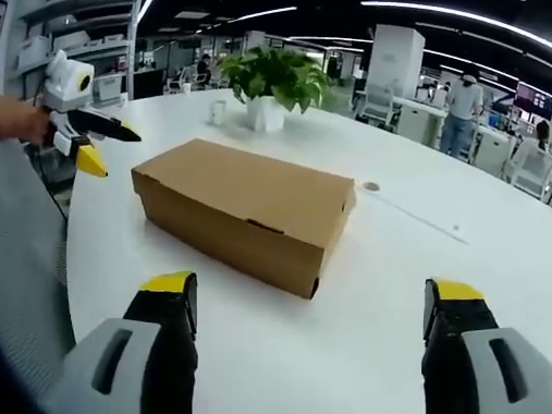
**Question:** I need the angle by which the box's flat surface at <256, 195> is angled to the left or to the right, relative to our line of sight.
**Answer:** 2° to the right

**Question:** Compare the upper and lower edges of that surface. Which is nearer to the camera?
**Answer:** the lower edge

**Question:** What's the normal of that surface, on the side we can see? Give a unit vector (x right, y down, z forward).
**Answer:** [0.06, -0.82, -0.57]

